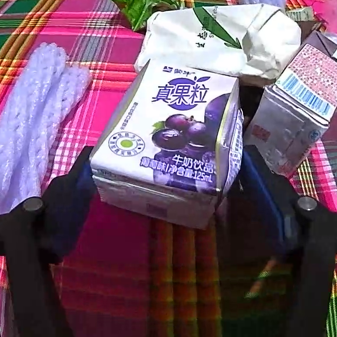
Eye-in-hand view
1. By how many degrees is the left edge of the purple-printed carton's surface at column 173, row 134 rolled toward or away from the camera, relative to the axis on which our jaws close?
0 degrees.
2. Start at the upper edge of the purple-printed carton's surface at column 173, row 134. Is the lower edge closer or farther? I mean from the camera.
Closer.
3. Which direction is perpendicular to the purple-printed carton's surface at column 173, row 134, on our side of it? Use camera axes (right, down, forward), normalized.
(0.01, -0.50, -0.87)
